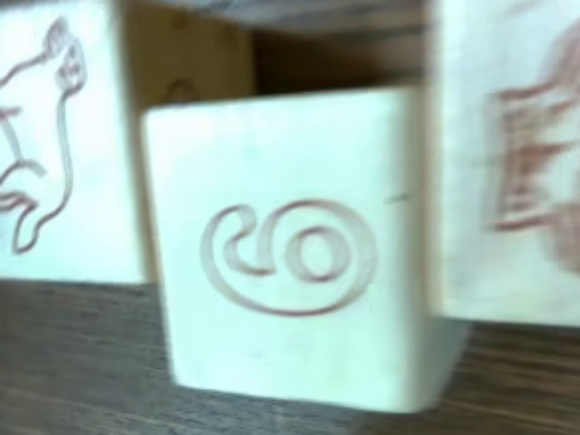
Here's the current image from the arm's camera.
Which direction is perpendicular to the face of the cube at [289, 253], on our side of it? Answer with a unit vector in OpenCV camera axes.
[-0.41, 0.14, -0.90]

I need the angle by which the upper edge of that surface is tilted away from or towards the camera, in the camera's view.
12 degrees towards

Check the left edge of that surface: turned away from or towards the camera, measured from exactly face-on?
away

